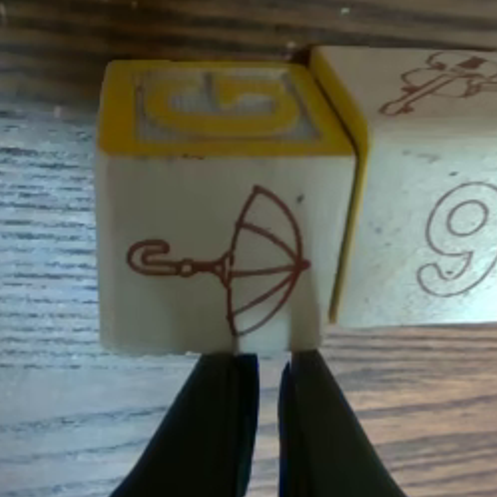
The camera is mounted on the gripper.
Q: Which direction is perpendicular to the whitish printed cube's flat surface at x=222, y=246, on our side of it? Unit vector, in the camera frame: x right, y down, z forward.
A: [0.11, 0.55, -0.83]
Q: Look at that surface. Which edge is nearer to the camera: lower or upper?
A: upper
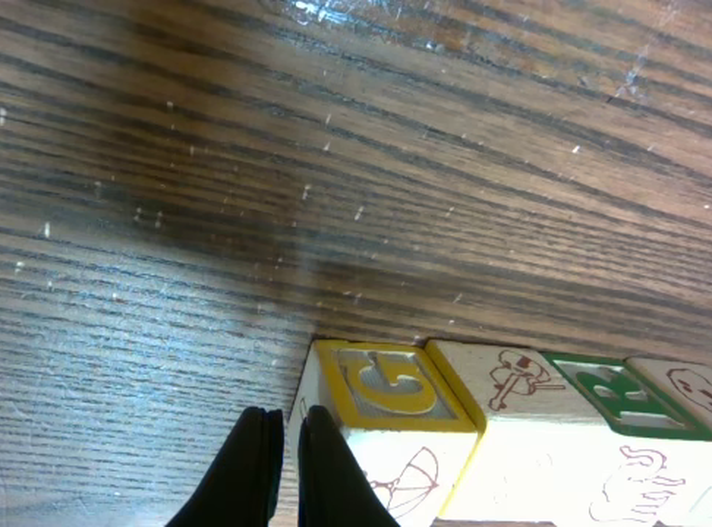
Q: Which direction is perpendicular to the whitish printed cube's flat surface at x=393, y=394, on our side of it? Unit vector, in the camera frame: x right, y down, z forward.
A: [0.23, -0.89, -0.40]
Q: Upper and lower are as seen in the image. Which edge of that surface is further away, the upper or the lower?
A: upper
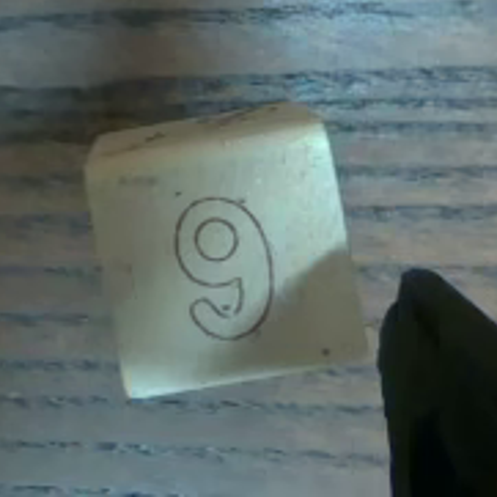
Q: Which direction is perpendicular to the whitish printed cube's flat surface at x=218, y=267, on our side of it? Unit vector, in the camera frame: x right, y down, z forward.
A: [0.02, 0.15, -0.99]
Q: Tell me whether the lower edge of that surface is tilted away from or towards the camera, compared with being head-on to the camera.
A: away
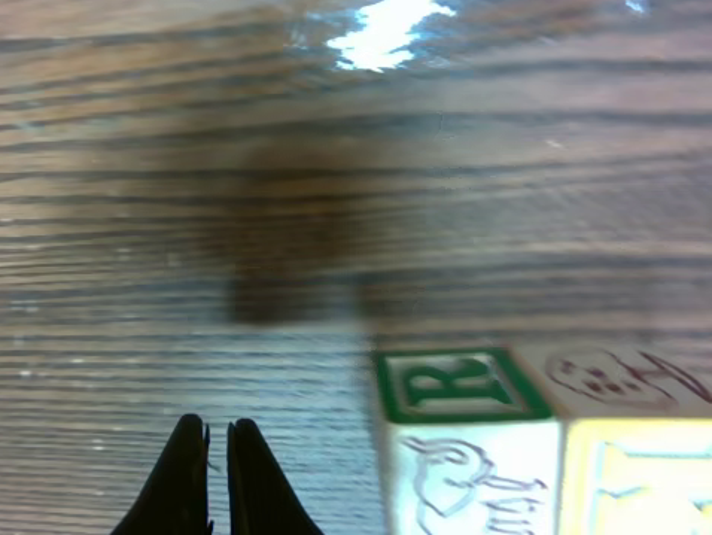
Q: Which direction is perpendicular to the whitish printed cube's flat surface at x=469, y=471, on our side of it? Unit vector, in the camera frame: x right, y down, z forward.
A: [0.08, 0.25, -0.96]
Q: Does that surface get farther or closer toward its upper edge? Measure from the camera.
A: closer
